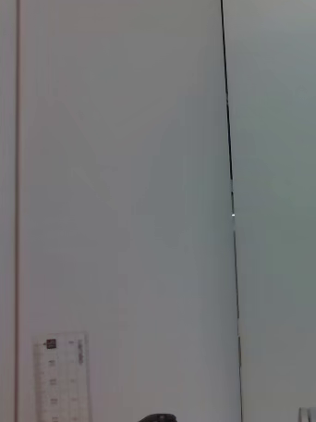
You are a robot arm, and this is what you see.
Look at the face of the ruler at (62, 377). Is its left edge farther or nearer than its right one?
Nearer
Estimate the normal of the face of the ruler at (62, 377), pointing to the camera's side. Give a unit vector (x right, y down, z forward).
x=0.79, y=-0.10, z=-0.60
